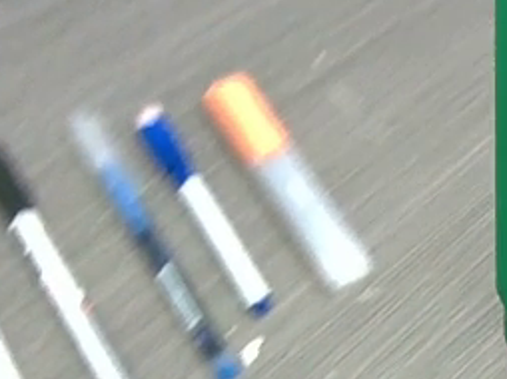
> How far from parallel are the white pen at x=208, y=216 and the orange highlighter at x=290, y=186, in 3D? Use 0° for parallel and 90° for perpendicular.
2 degrees
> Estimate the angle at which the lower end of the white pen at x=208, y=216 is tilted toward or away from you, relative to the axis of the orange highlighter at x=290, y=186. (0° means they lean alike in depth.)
0 degrees
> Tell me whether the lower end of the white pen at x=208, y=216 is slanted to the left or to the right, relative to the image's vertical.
right
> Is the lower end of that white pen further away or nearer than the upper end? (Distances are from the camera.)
nearer
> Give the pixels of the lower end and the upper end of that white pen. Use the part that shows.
x=268, y=312 and x=141, y=109
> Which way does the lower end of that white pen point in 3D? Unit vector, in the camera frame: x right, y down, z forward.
[0.46, 0.79, -0.39]
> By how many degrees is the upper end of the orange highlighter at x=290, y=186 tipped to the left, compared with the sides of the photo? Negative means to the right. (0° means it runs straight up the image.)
34
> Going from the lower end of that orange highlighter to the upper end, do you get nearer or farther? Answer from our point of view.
farther
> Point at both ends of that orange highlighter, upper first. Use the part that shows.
x=218, y=80 and x=355, y=282
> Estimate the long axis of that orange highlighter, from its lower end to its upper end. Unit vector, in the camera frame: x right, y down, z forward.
[-0.50, -0.78, 0.39]
